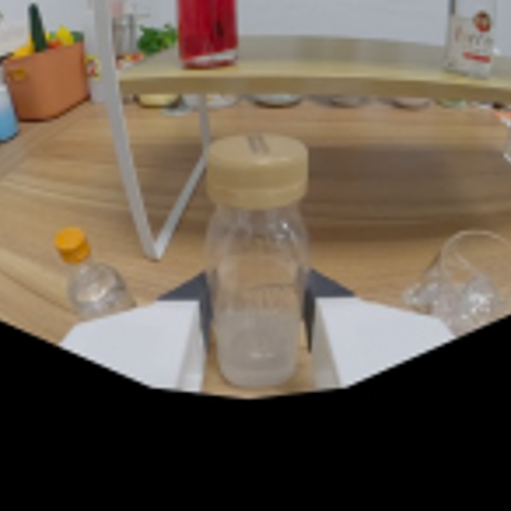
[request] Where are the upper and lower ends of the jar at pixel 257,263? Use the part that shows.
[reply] 259,134 and 254,387
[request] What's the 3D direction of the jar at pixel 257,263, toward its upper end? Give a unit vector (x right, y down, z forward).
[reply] (0.01, -0.87, -0.49)
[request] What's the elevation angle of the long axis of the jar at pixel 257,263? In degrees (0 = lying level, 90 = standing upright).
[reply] 72°.
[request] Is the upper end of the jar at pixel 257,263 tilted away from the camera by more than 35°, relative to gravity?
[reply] No.
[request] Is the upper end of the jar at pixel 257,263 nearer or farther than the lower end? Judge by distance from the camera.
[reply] Nearer.
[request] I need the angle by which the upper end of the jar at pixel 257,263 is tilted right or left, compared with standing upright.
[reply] 2° right.
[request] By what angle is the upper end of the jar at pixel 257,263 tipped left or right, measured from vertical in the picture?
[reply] 1° right.
